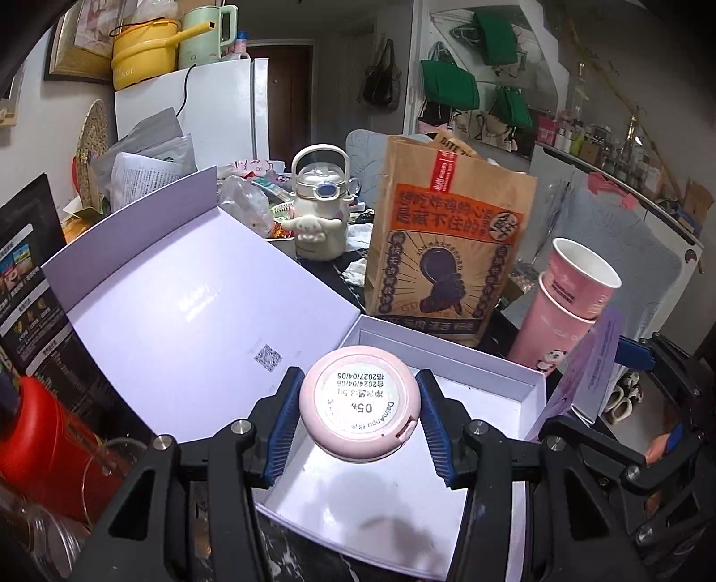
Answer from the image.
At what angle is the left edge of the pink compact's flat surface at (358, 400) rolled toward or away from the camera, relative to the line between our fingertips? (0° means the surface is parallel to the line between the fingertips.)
1 degree toward
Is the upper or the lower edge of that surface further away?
Upper
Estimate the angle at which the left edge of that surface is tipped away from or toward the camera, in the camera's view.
2 degrees toward
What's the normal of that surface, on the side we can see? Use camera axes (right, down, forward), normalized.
[0.04, -0.67, -0.74]
